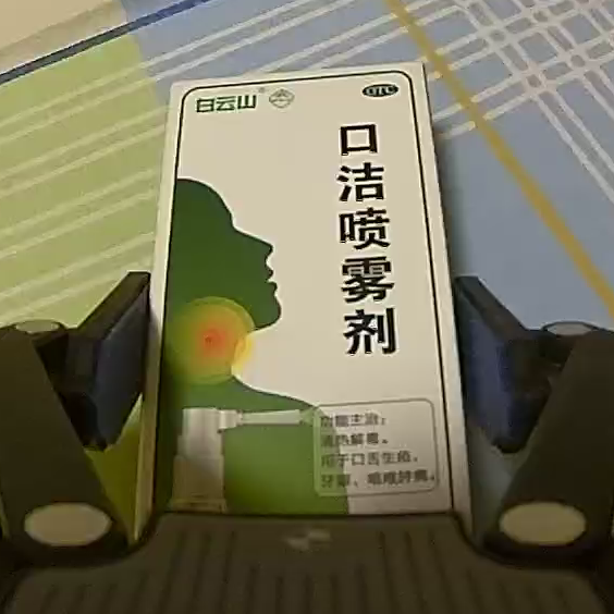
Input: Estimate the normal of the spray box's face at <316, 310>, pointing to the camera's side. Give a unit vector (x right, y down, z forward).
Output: (-0.09, -0.37, -0.92)
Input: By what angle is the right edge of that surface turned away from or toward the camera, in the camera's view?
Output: 5° toward the camera.
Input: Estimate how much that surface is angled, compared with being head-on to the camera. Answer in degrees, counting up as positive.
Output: 22
